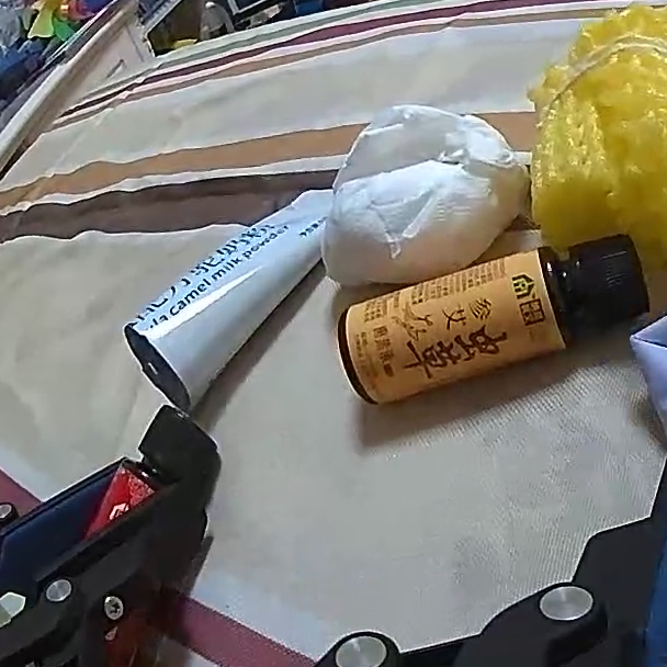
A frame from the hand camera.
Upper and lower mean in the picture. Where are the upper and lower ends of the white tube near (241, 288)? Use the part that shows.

(335, 196) and (155, 385)

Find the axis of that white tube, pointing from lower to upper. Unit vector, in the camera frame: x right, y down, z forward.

x=0.57, y=-0.65, z=0.50

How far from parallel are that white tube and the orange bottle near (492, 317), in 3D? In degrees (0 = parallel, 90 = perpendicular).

58°

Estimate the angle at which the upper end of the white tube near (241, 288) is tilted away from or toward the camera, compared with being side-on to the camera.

away by 28°

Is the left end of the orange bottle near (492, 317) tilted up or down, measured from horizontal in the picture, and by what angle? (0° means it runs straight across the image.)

down by 16°

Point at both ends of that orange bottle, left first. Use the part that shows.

(341, 362) and (645, 275)

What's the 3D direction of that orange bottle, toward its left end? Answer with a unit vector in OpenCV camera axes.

x=-0.91, y=0.27, z=0.33

